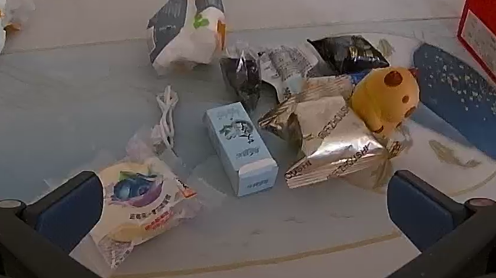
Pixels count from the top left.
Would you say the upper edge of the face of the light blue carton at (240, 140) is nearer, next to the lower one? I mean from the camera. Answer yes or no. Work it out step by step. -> Normal (right, down, forward): [0.00, -0.70, -0.72]
Result: No.
